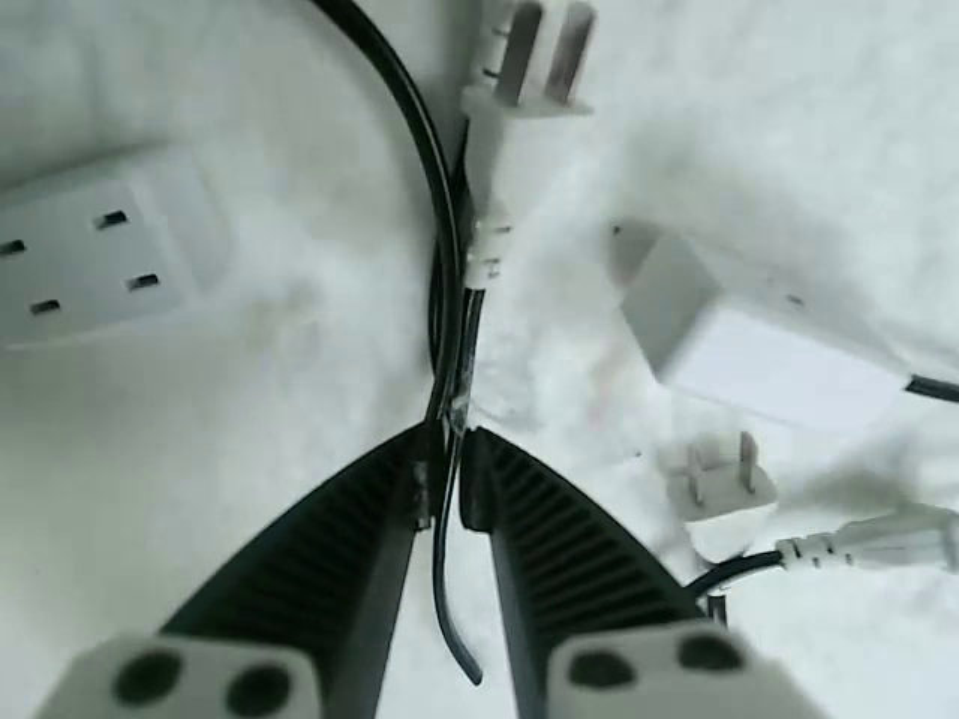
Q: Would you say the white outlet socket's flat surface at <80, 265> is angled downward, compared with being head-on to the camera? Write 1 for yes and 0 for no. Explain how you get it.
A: Normal (right, down, forward): x=-0.03, y=0.45, z=-0.89
Result: 1
